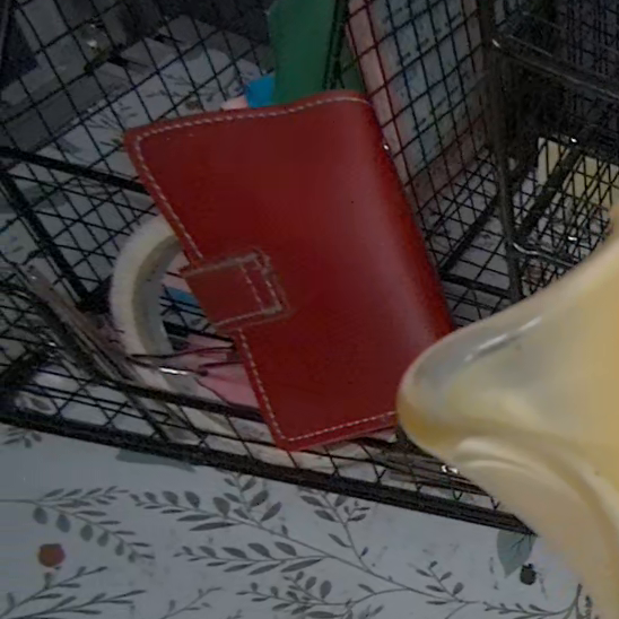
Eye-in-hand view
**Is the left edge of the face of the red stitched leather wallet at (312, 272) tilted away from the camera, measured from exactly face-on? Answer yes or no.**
yes

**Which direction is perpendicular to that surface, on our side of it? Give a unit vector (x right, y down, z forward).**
[-0.54, -0.01, -0.84]

